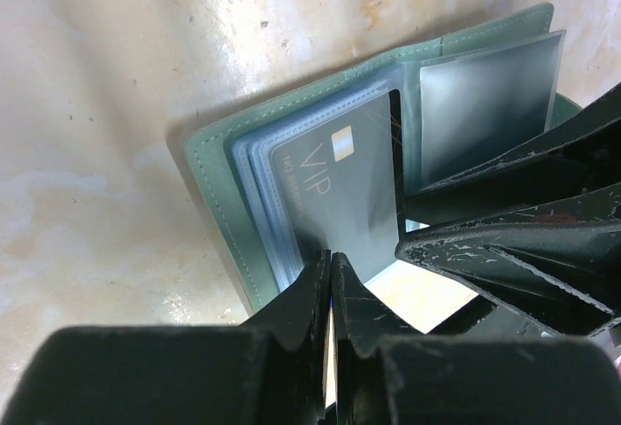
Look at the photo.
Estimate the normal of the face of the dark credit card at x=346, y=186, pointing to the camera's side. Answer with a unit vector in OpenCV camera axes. (0.55, 0.41, -0.73)
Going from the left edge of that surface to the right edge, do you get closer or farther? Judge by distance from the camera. Farther
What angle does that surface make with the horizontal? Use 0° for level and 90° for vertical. 2 degrees
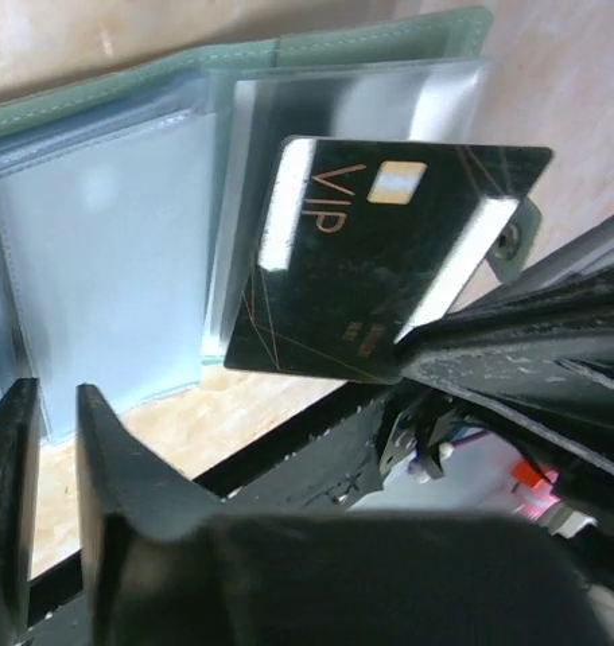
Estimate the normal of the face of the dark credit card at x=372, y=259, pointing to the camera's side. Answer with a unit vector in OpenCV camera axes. (0.12, 0.74, -0.67)
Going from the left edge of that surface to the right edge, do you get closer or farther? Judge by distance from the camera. Farther
